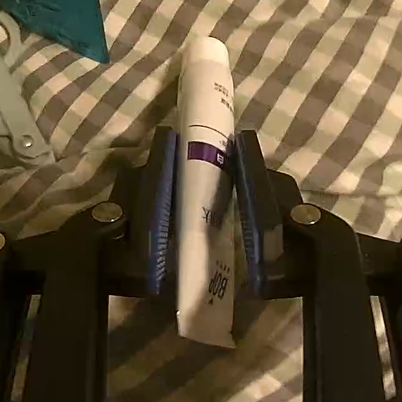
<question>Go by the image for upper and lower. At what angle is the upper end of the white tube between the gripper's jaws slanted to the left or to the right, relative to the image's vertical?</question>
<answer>1 degree right.</answer>
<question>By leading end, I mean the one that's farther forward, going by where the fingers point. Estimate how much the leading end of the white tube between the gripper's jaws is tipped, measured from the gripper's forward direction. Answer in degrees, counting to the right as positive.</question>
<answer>1</answer>
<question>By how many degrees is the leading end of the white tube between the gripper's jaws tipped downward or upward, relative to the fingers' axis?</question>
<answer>30 degrees up.</answer>
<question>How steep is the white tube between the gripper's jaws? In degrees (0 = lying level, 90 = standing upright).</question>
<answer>18 degrees.</answer>
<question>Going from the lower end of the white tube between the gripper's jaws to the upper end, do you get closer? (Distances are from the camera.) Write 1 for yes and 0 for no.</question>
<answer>0</answer>
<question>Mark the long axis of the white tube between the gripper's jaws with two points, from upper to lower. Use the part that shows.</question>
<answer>(206, 36) and (203, 348)</answer>
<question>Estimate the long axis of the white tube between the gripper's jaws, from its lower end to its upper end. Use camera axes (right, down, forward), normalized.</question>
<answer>[0.01, -0.93, 0.36]</answer>
